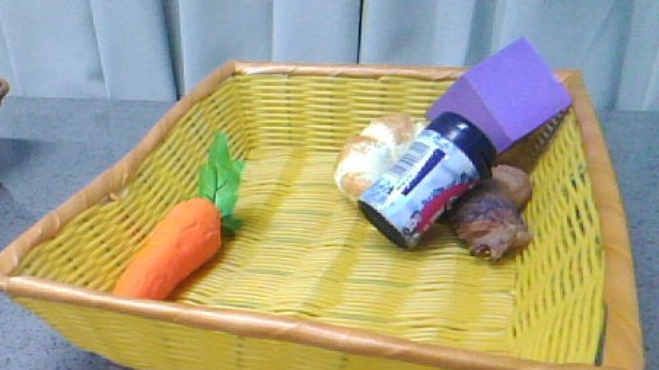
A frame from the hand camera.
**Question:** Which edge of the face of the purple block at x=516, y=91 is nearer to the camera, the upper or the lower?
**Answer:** Lower.

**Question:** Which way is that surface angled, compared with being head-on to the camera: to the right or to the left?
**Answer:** Right.

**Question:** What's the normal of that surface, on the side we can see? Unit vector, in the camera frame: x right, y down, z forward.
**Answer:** x=0.24, y=-0.36, z=-0.90

